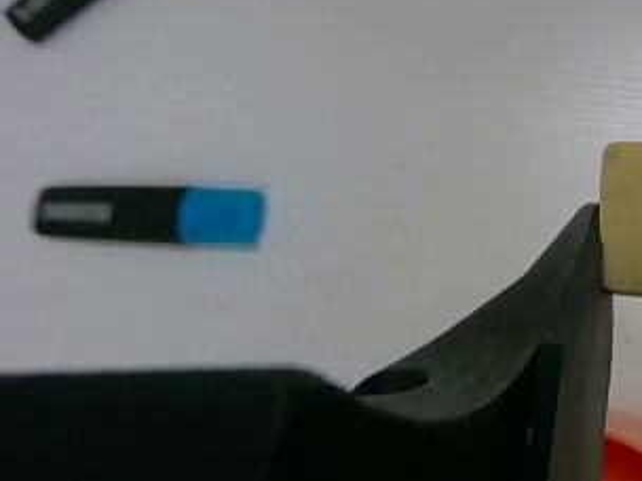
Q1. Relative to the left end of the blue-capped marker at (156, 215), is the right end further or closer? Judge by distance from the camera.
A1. closer

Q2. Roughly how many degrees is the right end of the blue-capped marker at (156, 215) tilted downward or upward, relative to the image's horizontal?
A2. 3 degrees downward

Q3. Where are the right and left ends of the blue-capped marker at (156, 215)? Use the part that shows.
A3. (264, 221) and (35, 207)

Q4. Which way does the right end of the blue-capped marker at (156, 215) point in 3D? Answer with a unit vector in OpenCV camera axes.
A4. x=0.90, y=0.08, z=-0.43

